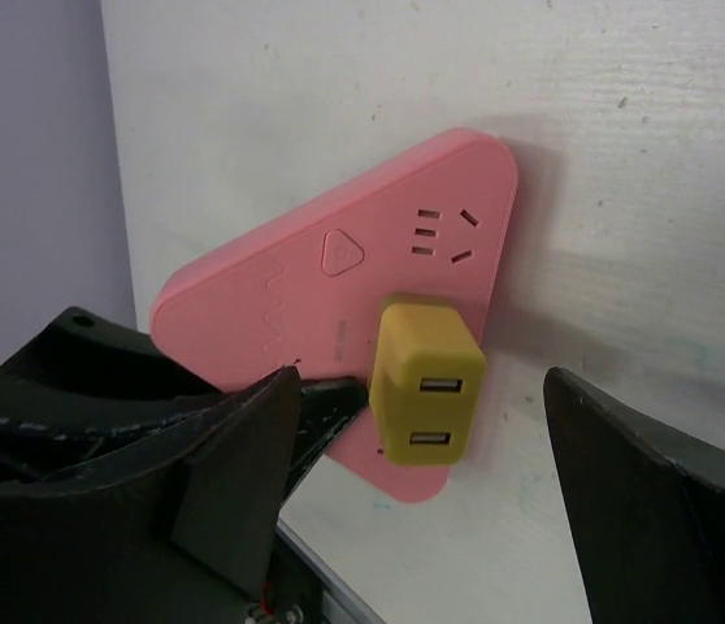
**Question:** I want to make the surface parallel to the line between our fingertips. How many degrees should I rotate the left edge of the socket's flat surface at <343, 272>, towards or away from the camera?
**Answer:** Turn it 10 deg away from the camera

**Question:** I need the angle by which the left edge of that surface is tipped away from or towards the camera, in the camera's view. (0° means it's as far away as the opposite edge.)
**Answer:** 1 deg towards

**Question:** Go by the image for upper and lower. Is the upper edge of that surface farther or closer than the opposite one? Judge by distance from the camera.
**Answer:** Closer

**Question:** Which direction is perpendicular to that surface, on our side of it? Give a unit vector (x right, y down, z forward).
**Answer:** (0.05, 0.37, -0.93)

